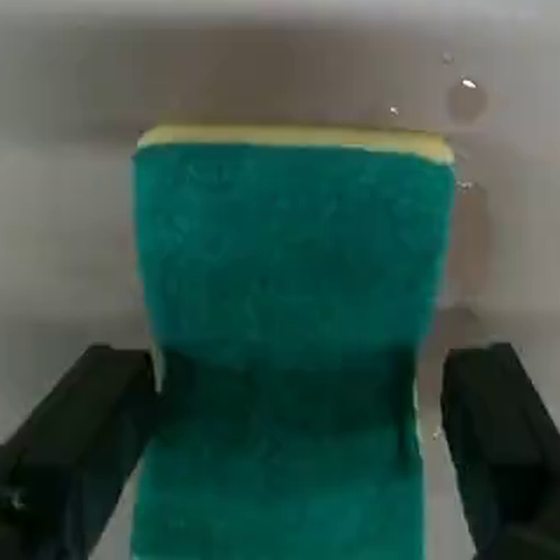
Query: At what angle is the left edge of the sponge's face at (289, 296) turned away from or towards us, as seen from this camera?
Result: away from us by 3 degrees
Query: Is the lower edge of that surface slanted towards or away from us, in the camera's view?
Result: away from us
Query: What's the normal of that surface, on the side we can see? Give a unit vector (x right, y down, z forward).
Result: [-0.06, 0.44, -0.90]
